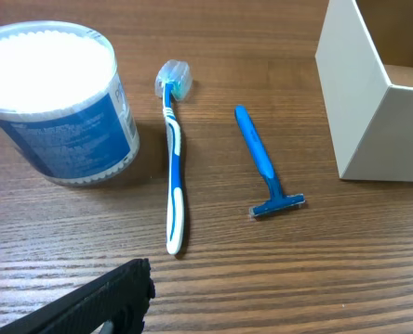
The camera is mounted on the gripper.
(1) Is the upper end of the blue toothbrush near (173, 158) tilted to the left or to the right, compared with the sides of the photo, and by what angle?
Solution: 3° left
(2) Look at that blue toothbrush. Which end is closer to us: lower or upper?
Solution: lower
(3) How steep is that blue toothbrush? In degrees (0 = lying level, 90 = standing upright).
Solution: 2°
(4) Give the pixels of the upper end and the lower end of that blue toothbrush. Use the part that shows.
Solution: (169, 59) and (178, 253)
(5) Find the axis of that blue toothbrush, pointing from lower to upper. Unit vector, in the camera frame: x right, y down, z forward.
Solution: (-0.09, -0.82, 0.56)
